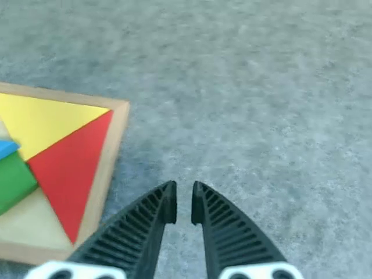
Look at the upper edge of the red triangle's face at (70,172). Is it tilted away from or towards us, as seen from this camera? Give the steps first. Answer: Normal (right, down, forward): (0.00, -0.33, -0.94)
Result: Away
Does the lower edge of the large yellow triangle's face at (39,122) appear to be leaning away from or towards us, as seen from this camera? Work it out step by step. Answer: Normal (right, down, forward): (-0.01, -0.34, -0.94)
Result: Towards
